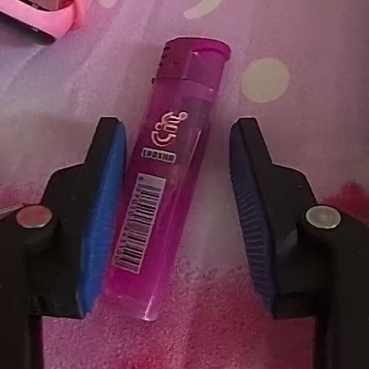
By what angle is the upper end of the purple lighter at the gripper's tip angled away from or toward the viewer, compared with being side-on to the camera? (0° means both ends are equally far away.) away by 7 deg
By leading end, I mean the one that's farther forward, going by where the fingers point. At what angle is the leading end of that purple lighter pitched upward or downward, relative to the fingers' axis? up by 48 deg
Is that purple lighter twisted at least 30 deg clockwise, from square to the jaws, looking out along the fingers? no
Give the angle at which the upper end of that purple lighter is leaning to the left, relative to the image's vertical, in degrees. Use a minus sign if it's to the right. -14
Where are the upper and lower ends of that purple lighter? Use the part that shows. [198, 35] and [128, 316]
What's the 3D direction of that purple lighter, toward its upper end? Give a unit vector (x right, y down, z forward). x=0.22, y=-0.97, z=0.10
